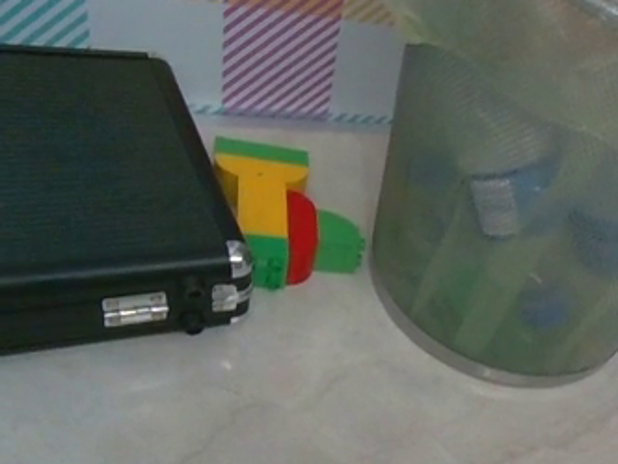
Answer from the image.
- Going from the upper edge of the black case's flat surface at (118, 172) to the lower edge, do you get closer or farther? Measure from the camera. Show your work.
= Normal (right, down, forward): (0.13, -0.72, -0.68)
Result: closer
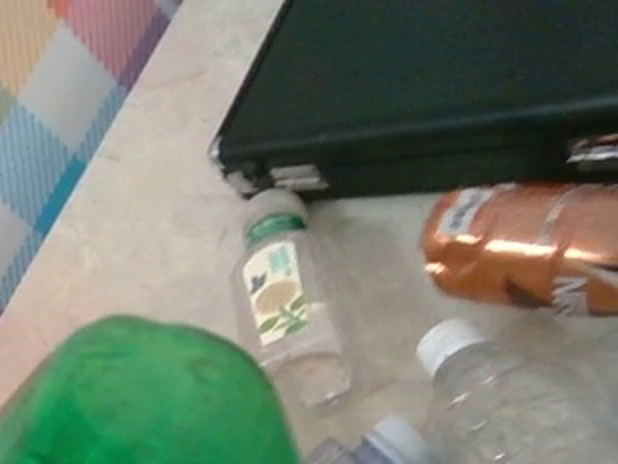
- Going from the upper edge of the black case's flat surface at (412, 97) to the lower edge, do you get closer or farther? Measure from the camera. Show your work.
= Normal (right, down, forward): (-0.48, -0.56, -0.68)
Result: closer
